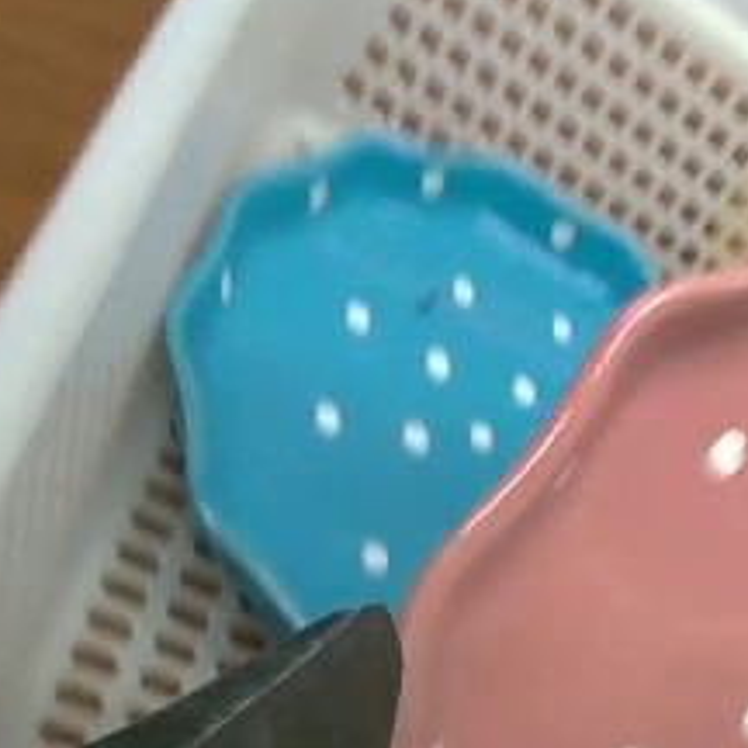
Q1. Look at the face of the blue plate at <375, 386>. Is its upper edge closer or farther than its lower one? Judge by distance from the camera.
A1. Farther

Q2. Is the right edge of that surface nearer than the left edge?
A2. No

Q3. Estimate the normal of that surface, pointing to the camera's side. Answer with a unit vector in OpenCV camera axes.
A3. x=0.47, y=-0.46, z=-0.76

